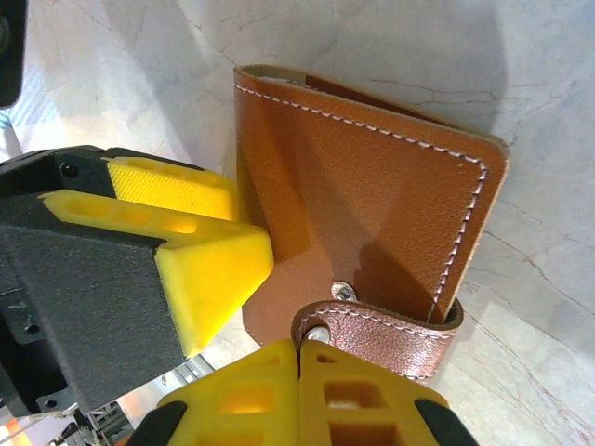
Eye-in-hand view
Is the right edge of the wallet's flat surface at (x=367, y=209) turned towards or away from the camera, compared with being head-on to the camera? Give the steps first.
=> Normal (right, down, forward): (-0.62, 0.37, -0.69)
Result: Towards the camera.
